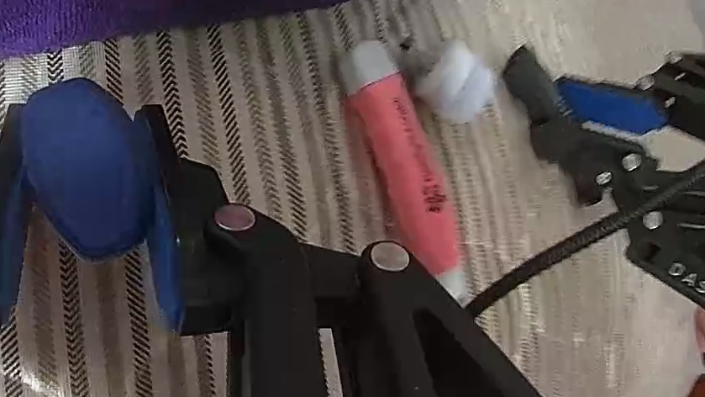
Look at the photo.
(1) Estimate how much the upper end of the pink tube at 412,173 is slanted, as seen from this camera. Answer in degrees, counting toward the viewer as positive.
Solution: 5
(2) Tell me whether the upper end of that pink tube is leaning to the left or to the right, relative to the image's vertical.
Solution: Left
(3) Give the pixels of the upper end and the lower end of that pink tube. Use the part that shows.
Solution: 356,46 and 455,303
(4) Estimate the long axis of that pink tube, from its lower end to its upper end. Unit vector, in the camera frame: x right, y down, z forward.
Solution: [-0.39, -0.92, -0.08]
